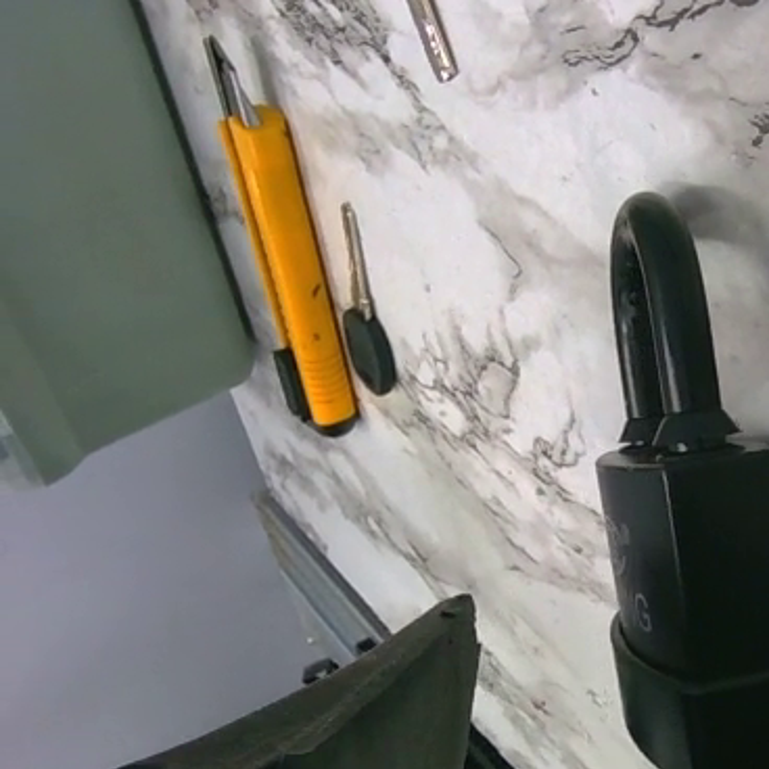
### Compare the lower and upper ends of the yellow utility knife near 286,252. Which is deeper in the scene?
Lower

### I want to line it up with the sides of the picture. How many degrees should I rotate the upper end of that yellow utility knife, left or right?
Turn it 14 degrees right

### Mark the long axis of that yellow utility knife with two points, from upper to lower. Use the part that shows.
232,37 and 332,436

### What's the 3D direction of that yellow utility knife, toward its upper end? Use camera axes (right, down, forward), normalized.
(-0.14, -0.86, -0.49)

